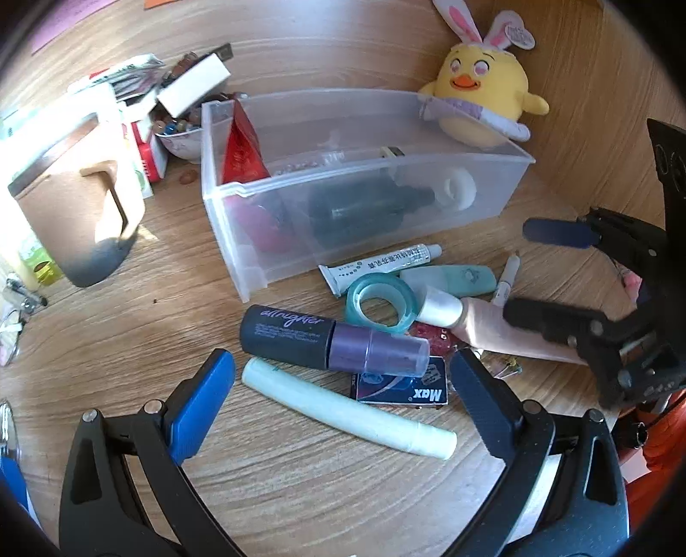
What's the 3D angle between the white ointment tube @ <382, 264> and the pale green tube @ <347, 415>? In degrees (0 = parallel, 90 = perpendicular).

42°

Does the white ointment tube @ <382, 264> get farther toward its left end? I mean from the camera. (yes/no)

no

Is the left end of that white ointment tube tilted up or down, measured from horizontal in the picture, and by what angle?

15° down

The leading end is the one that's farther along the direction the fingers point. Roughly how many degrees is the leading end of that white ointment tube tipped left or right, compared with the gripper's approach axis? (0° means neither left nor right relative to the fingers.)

74° right

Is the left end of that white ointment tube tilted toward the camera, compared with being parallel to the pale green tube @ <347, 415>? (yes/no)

yes

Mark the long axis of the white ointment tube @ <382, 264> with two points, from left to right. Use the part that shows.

<322, 280> and <441, 248>

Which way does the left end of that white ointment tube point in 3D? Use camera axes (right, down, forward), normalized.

[-0.94, 0.26, -0.22]

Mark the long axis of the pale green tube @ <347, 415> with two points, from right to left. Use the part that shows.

<455, 448> and <244, 367>

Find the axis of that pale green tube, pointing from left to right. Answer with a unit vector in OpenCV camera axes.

[0.92, 0.35, -0.17]

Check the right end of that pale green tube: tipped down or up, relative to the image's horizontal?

down

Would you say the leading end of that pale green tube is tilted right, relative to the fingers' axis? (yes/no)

no

